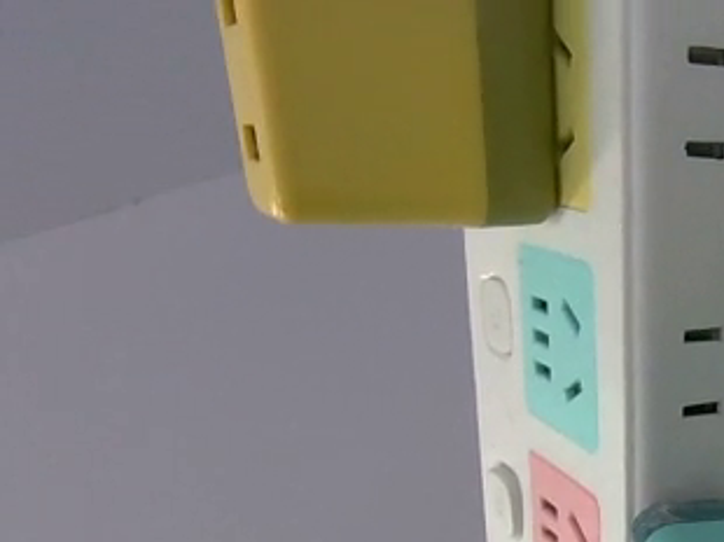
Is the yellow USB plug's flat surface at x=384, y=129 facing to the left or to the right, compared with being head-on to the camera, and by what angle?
to the right by 9 deg
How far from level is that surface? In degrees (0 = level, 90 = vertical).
77 deg
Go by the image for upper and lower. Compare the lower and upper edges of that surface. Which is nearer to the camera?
the upper edge
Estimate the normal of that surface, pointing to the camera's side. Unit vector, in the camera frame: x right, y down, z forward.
(0.14, 0.30, -0.94)
